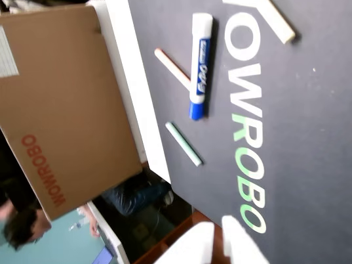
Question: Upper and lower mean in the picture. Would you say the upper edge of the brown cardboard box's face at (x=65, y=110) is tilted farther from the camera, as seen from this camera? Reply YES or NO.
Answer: NO

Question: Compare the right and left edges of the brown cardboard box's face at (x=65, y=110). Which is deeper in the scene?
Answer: Right.

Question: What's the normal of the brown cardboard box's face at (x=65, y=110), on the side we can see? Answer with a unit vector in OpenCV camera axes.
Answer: x=0.59, y=0.25, z=-0.77

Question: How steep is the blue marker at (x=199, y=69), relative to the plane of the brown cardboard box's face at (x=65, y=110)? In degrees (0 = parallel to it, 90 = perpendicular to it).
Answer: 18 degrees.

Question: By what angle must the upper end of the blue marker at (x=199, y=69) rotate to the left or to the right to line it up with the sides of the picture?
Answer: Turn it 4 degrees left.

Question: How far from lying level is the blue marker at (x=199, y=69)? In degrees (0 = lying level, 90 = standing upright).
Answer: 1 degree.

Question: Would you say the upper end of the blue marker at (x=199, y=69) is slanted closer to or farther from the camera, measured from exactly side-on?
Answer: Closer.

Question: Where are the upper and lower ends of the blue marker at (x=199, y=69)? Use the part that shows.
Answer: (x=203, y=13) and (x=195, y=119)

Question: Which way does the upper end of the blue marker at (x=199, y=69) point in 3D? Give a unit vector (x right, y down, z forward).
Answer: x=0.00, y=-0.76, z=-0.64

